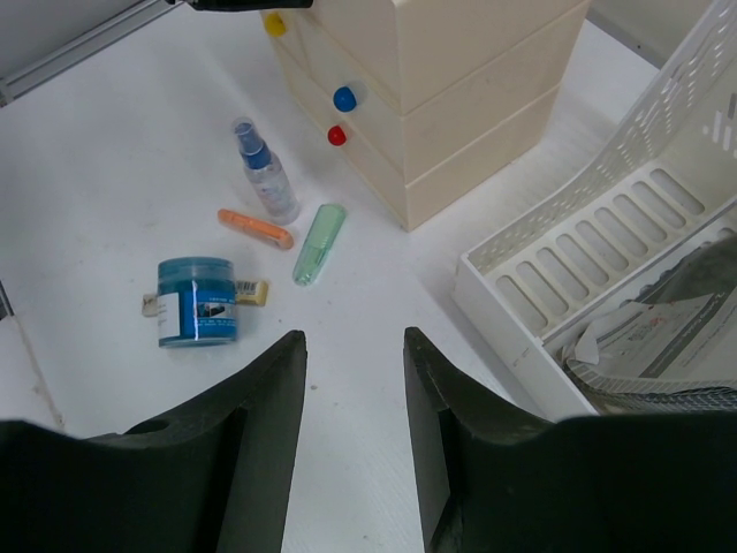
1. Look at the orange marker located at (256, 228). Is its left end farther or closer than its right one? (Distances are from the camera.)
farther
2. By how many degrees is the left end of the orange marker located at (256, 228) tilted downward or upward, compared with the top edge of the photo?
19° up
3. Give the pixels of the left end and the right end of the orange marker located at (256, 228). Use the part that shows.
(217, 214) and (294, 241)
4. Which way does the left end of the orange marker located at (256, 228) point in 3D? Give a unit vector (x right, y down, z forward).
x=-0.89, y=-0.31, z=0.34
